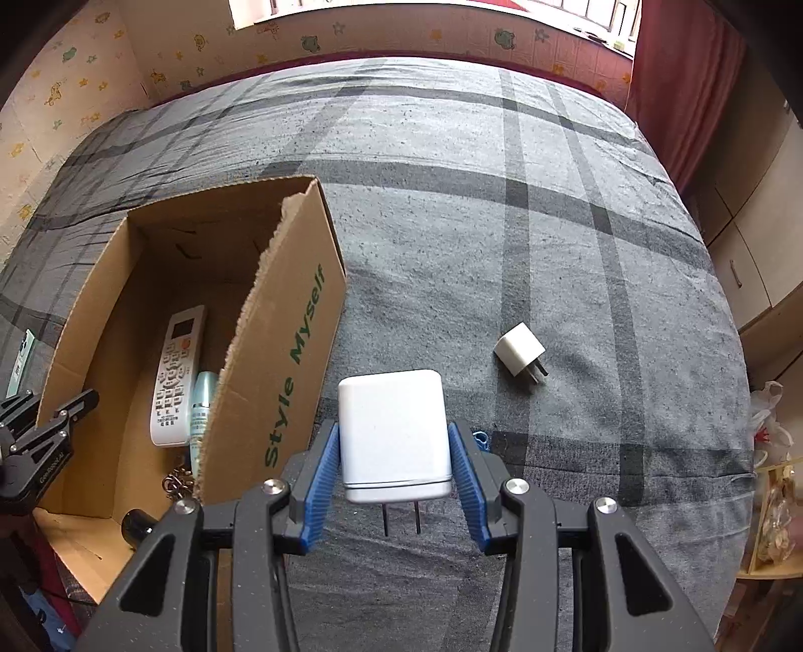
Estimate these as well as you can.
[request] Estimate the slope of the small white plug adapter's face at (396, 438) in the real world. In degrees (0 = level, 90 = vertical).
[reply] 2°
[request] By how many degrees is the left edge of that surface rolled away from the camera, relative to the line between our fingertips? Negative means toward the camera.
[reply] 4
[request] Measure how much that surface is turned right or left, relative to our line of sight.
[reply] left by 4°
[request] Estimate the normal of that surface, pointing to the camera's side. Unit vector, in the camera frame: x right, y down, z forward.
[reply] [-0.06, -0.45, -0.89]
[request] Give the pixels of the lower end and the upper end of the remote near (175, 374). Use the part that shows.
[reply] (166, 447) and (192, 302)
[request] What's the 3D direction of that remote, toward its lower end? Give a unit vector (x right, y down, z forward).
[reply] [0.17, 0.80, -0.57]
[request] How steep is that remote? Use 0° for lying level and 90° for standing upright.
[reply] 8°
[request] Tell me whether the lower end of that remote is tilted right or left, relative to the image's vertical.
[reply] left
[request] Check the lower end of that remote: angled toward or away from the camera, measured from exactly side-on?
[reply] toward
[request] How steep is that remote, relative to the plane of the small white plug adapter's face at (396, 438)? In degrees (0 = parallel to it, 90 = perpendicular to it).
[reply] 8°
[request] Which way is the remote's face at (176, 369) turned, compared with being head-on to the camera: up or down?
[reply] up
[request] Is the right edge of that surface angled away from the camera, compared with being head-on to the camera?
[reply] no
